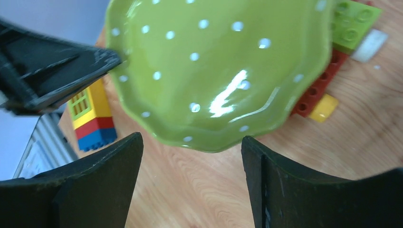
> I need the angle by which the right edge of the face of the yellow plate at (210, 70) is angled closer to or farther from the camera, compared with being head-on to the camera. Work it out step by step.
Normal (right, down, forward): x=-0.43, y=0.08, z=-0.90
Result: Closer by 23°.
